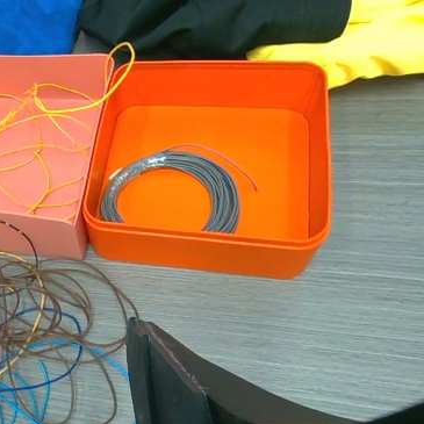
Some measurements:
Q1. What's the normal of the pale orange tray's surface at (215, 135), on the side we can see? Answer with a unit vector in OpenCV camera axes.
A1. [0.10, -0.54, -0.83]

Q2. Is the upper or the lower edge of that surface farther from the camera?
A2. Upper.

